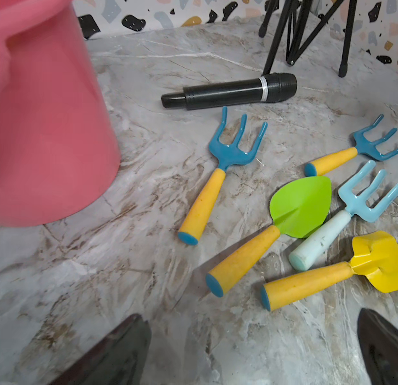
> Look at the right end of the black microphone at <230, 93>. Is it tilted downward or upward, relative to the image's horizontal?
up
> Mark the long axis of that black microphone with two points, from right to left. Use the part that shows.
<296, 84> and <162, 103>
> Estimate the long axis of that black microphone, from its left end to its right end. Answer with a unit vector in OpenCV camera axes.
[0.97, -0.23, -0.01]
